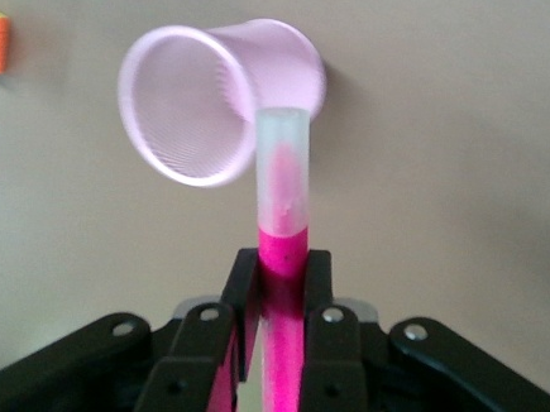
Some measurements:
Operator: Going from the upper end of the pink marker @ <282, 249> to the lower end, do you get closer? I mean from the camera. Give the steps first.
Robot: Ends: lower <284, 411>; upper <281, 109>
Axis, upper to lower (right, down, forward): (0.02, 0.91, 0.41)
Result: No.
